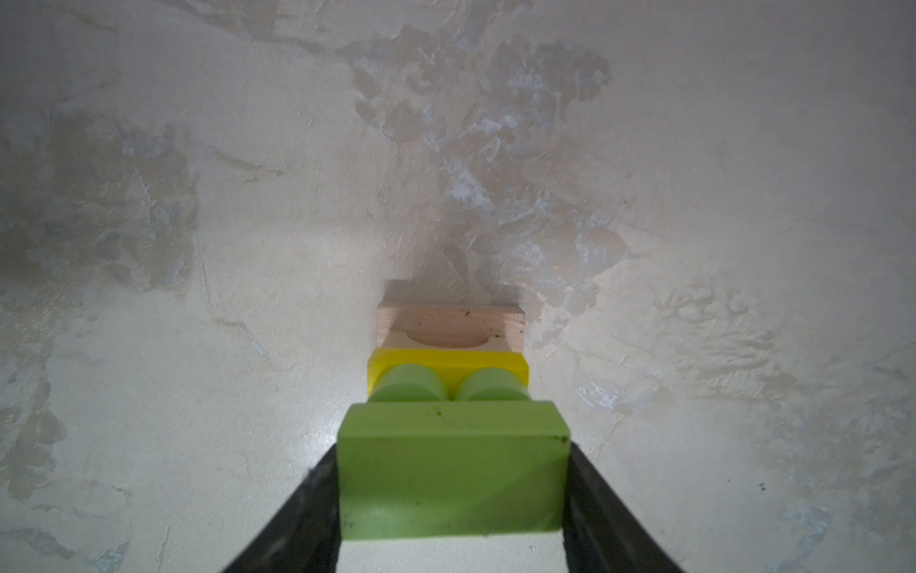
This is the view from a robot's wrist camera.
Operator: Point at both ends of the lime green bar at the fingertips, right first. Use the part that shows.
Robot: x=575, y=469 and x=332, y=474
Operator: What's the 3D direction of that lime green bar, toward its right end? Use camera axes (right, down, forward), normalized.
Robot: x=1.00, y=0.01, z=0.06
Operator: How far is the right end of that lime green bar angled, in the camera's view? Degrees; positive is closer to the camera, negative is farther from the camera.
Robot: -3
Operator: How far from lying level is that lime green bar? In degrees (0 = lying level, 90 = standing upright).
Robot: 1 degree.
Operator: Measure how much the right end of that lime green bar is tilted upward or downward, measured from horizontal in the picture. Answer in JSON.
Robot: {"direction": "up", "degrees": 1}
